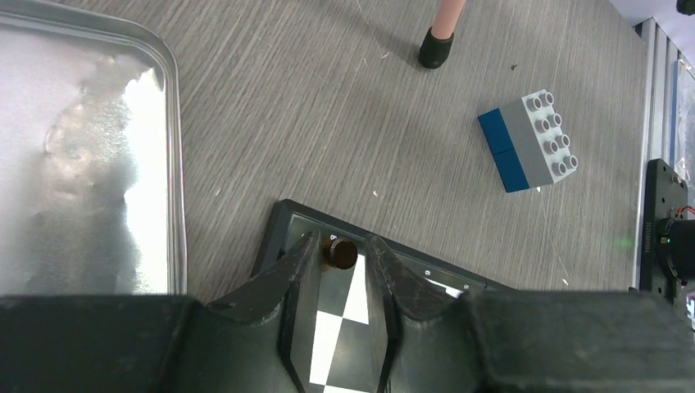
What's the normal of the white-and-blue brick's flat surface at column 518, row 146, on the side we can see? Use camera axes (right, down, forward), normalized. [-0.79, 0.33, -0.52]
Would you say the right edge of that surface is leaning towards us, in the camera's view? yes
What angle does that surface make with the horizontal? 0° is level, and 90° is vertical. 89 deg
